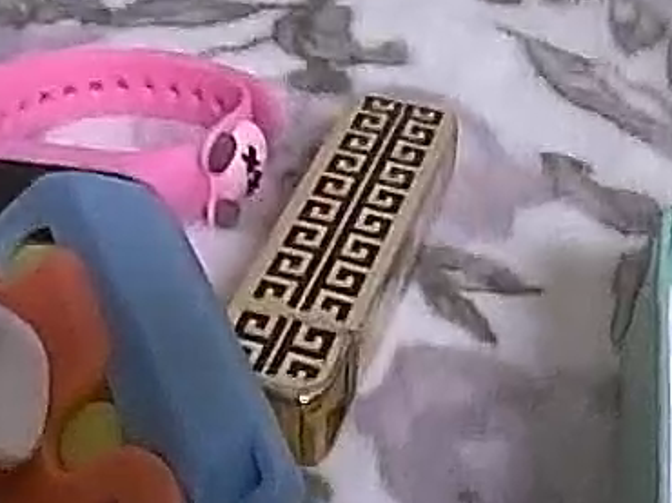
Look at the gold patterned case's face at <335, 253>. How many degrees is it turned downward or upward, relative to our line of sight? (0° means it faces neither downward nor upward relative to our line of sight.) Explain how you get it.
Normal (right, down, forward): x=0.02, y=-0.76, z=-0.65
Result: up by 50°
